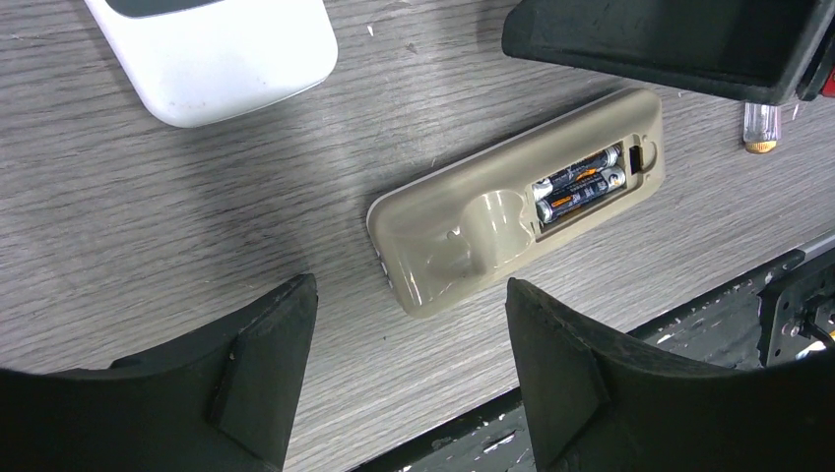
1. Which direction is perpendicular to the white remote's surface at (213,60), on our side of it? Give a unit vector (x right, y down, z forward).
x=0.42, y=0.32, z=-0.85
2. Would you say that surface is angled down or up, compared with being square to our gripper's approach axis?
Up.
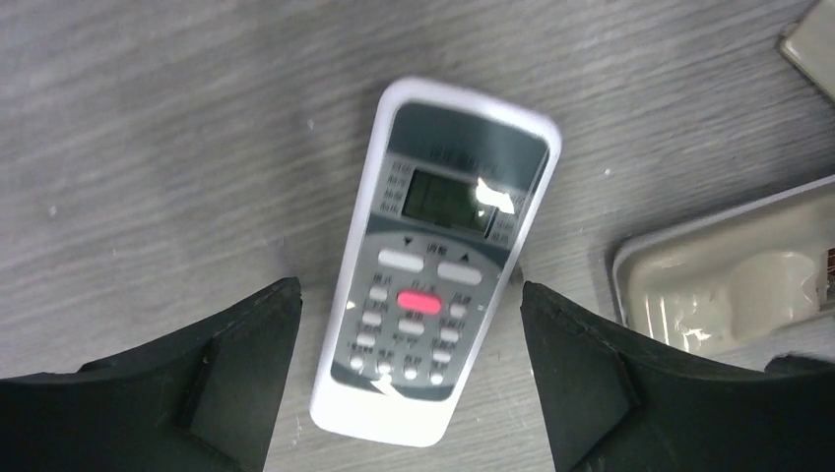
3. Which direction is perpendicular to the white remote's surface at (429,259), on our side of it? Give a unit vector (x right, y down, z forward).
x=0.01, y=0.40, z=-0.92
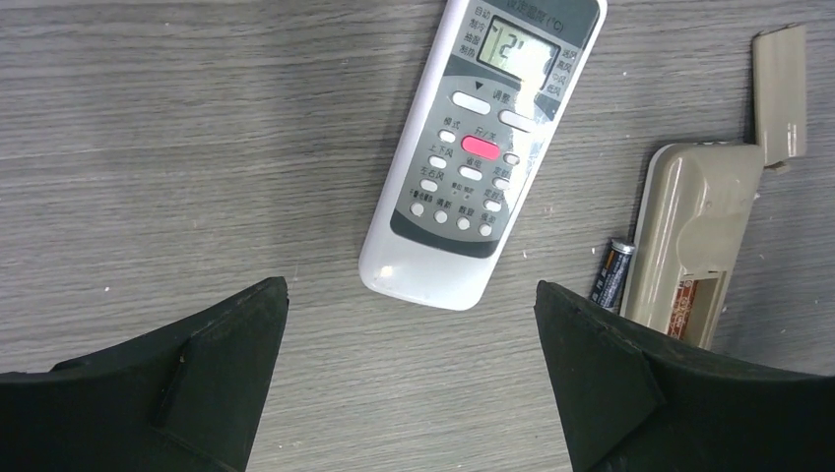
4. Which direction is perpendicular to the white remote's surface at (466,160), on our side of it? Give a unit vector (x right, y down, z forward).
x=0.17, y=0.36, z=-0.92
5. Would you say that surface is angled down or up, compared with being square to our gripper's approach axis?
Up.
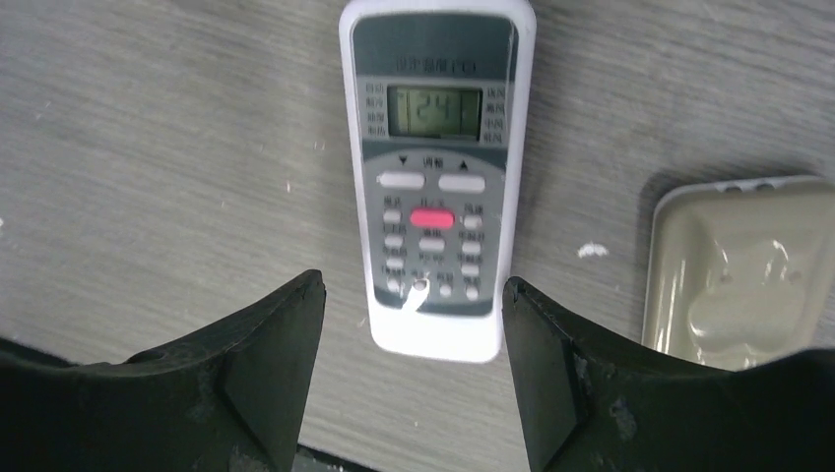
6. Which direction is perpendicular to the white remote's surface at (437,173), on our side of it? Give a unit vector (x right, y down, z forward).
x=-0.20, y=0.50, z=-0.84
